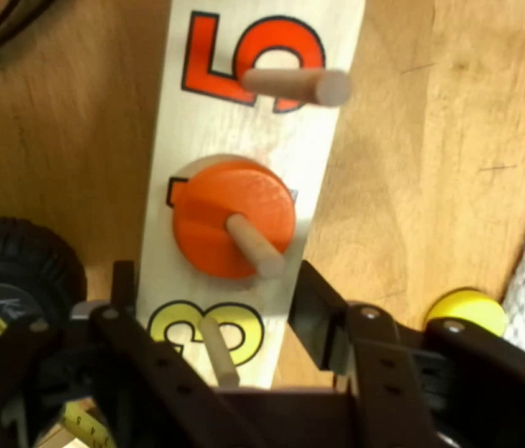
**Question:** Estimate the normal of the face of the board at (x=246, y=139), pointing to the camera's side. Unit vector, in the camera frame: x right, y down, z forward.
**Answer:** (0.27, 0.33, -0.90)

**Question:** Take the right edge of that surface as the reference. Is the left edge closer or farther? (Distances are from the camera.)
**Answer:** closer

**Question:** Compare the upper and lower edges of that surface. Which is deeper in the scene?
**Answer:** the lower edge

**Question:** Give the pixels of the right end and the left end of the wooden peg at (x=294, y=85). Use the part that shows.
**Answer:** (x=350, y=90) and (x=240, y=80)

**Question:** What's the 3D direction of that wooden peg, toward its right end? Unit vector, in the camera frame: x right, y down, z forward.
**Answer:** (0.31, 0.32, -0.89)

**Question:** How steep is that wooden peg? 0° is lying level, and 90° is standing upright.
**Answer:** 87°

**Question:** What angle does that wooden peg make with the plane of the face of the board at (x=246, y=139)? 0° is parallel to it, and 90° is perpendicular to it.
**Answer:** 87°

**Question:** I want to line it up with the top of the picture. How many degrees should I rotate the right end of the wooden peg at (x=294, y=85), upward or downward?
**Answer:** turn it 5° upward

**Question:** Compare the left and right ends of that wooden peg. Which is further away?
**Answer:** the left end

